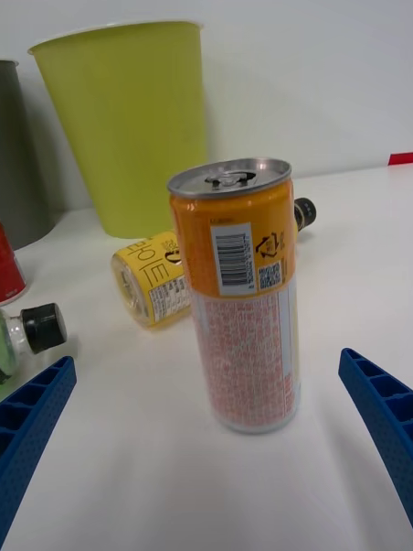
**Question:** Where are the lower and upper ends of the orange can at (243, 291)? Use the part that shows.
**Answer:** (256, 432) and (231, 160)

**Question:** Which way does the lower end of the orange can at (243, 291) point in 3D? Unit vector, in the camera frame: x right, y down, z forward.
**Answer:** x=0.13, y=0.86, z=0.49

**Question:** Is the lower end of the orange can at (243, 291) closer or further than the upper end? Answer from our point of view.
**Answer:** Further

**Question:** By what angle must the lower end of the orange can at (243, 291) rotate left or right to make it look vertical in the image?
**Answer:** Turn it 5° left

